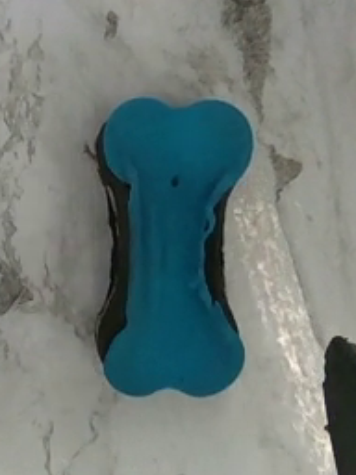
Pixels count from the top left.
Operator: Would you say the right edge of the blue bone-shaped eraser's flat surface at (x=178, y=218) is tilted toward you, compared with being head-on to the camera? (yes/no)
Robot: No.
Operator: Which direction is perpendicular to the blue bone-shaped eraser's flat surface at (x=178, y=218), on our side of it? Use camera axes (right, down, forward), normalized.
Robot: [0.16, 0.02, -0.99]
